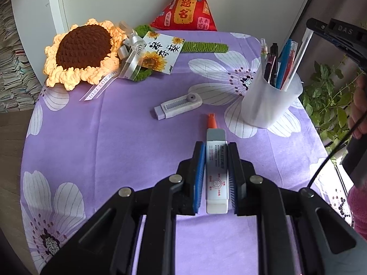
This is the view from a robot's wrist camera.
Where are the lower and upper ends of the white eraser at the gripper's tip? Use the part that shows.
(218, 214) and (215, 128)
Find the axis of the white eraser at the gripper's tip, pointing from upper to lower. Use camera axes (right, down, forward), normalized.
x=-0.06, y=0.95, z=-0.31
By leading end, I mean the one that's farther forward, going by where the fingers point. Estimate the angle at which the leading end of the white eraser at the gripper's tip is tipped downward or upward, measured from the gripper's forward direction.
up by 45°
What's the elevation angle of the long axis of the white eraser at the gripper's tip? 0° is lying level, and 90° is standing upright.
8°
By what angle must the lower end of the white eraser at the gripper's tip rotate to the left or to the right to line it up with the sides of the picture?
turn it left by 2°
